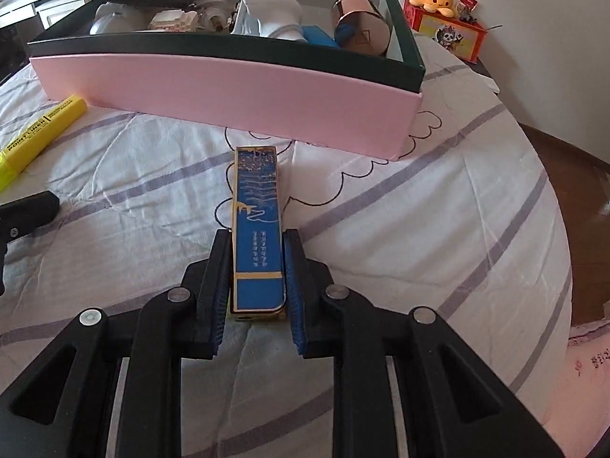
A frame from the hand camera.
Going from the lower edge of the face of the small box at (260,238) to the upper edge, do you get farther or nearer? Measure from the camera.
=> Farther
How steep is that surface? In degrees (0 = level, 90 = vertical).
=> 6 deg
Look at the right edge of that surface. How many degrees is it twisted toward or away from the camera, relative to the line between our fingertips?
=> 1 deg toward the camera
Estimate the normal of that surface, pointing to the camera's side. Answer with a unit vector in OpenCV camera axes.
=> [0.12, -0.56, -0.82]
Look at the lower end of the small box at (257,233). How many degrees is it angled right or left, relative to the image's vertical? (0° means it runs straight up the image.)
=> 3 deg right
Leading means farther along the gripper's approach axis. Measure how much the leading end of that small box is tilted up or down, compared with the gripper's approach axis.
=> 29 deg up
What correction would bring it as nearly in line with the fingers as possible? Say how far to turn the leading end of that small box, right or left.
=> Turn it 2 deg right
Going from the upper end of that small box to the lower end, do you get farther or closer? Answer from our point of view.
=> Closer
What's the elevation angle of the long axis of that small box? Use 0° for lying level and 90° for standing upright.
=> 6 deg
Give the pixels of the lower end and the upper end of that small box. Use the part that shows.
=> (261,319) and (253,146)
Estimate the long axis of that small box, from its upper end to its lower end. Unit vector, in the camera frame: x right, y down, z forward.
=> [0.14, 0.83, -0.55]
